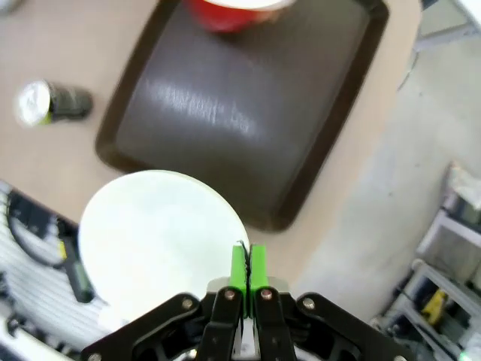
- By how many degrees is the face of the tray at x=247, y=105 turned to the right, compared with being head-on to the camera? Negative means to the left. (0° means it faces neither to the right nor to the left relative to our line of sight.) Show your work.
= Normal (right, down, forward): [0.07, 0.24, -0.97]
Result: 5
